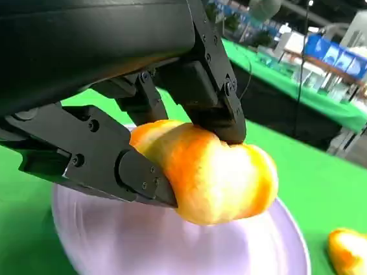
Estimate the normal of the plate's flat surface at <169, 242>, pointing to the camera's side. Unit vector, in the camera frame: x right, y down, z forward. [0.37, -0.82, -0.43]
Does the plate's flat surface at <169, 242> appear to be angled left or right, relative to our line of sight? Right
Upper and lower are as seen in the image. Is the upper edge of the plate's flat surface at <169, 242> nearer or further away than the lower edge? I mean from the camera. Further away
